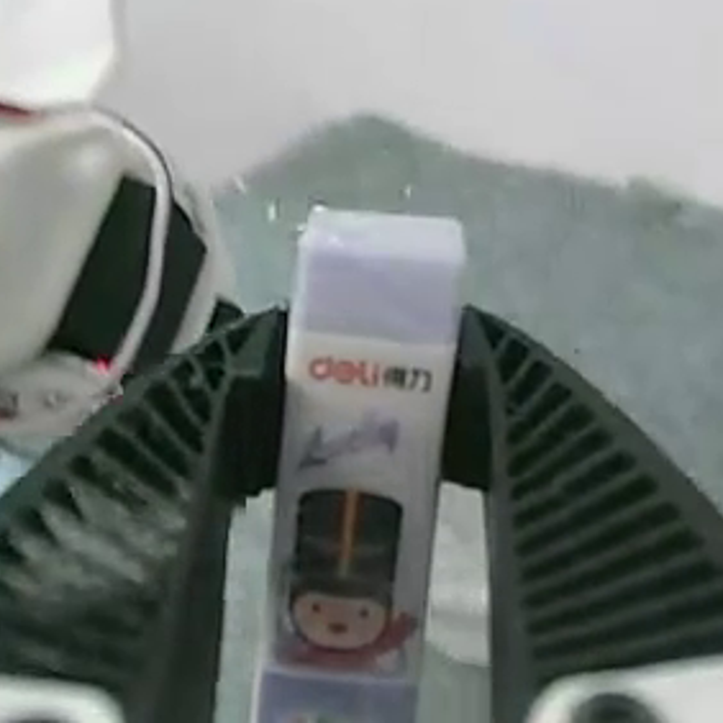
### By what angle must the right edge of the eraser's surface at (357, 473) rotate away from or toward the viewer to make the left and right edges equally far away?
turn it away from the viewer by 3°

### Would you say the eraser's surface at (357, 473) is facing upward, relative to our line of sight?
no

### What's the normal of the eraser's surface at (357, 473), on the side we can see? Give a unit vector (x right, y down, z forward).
x=-0.05, y=0.33, z=-0.94

